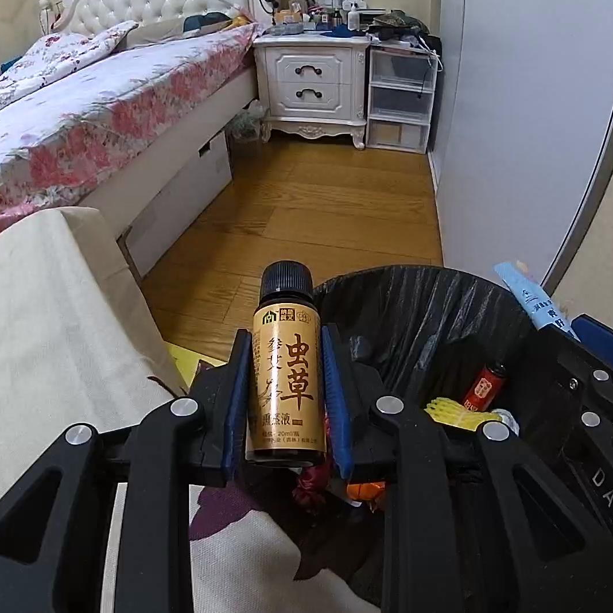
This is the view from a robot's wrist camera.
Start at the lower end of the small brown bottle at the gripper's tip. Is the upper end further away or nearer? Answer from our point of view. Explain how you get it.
Ends: upper (284, 260); lower (286, 466)
Axis, lower to upper (right, down, forward): x=-0.04, y=-0.84, z=0.54
Result: Further away
